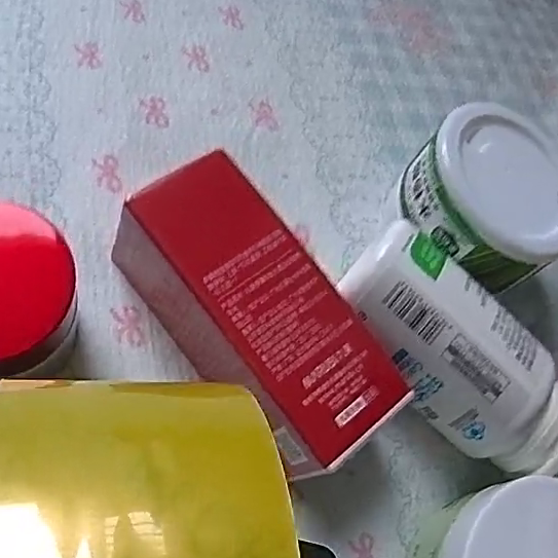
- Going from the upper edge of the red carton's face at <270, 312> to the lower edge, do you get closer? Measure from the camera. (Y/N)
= Y
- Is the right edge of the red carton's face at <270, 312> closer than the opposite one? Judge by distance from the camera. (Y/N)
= N
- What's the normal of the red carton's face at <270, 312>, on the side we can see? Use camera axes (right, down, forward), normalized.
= x=0.32, y=-0.37, z=-0.87
